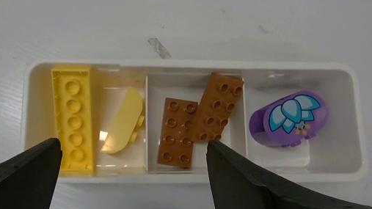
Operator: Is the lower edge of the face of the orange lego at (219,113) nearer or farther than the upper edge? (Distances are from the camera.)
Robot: Farther.
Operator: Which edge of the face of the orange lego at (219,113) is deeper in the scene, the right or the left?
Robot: The right edge.
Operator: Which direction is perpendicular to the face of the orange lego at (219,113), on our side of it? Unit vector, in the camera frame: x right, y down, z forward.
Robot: (0.39, 0.39, -0.83)
